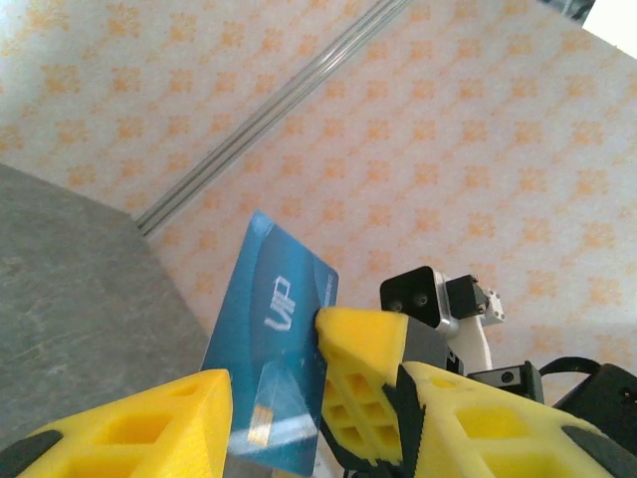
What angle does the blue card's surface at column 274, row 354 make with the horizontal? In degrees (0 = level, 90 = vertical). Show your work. Normal (right, down, forward): [0.74, -0.35, -0.57]
Up: [0.76, -0.65, -0.04]
Result: 35 degrees
